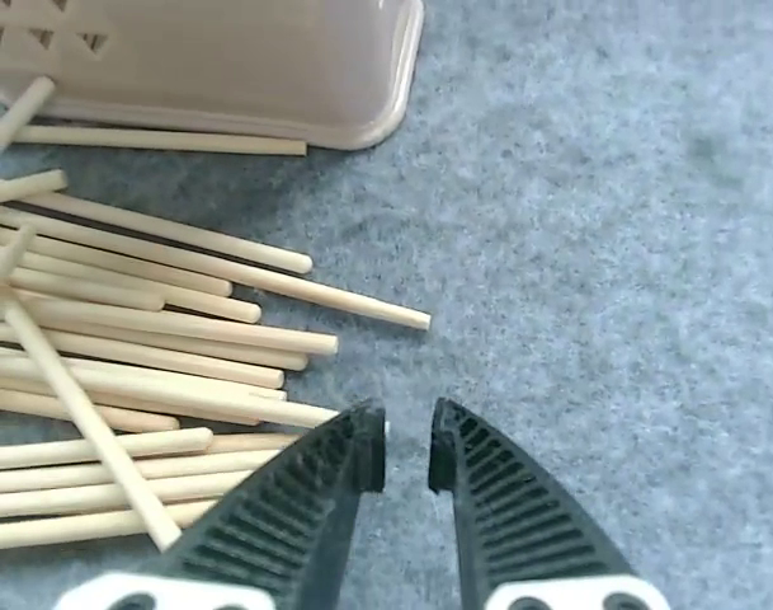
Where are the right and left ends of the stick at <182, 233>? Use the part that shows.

<312, 266> and <27, 194>

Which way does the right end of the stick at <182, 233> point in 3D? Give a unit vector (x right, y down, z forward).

(0.95, 0.24, -0.17)

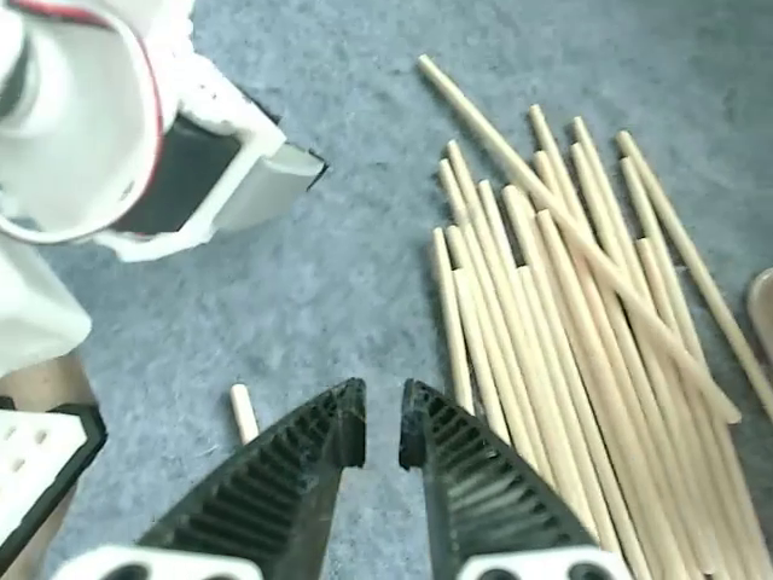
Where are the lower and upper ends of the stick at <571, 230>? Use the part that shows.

<737, 421> and <421, 56>

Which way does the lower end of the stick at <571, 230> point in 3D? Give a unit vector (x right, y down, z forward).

(0.59, 0.78, -0.20)

